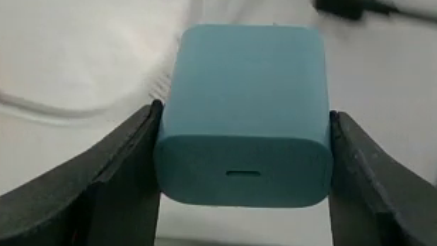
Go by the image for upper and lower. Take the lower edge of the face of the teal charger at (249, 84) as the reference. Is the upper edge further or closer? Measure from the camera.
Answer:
Further.
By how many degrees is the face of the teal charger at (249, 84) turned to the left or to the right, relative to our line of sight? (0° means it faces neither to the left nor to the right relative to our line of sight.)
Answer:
0 degrees.
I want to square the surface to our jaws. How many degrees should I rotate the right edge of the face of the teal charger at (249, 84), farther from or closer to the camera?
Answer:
Turn it 1 degree closer to the camera.
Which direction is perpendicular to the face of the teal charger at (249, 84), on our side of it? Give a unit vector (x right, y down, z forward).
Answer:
x=-0.04, y=-0.71, z=-0.71
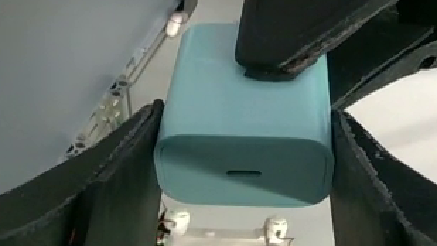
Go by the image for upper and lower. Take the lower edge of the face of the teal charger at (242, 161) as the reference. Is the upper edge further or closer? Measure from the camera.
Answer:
Closer.
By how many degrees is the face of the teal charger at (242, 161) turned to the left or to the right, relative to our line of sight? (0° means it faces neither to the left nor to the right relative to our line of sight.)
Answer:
6 degrees left.
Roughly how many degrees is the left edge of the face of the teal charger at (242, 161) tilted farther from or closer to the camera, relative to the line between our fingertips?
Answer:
1 degree farther.
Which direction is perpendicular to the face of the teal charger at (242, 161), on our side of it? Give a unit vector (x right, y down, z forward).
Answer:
x=-0.10, y=0.71, z=-0.70
